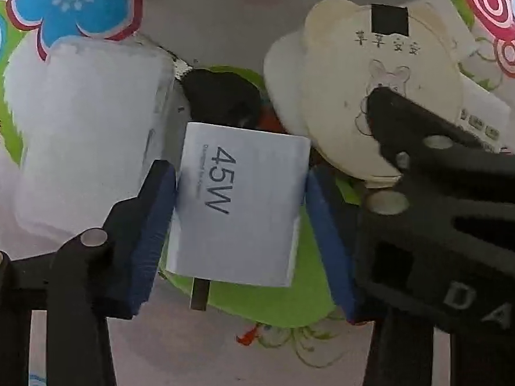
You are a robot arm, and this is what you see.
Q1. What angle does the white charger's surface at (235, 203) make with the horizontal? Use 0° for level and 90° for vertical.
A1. 2°.

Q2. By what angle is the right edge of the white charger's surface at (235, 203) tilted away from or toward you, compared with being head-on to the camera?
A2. 2° away from me.

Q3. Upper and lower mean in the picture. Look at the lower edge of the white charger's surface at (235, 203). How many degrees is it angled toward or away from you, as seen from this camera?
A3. 5° away from me.

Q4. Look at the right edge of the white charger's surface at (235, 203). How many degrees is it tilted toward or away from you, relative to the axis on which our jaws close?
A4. 1° away from me.

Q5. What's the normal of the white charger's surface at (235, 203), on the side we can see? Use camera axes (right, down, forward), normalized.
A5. (0.10, 0.06, -0.99)

